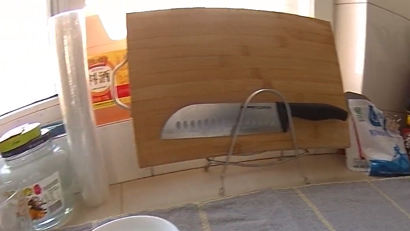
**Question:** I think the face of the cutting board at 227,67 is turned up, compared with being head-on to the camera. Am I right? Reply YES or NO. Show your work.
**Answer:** Normal (right, down, forward): [0.20, -0.20, -0.96]
Result: YES

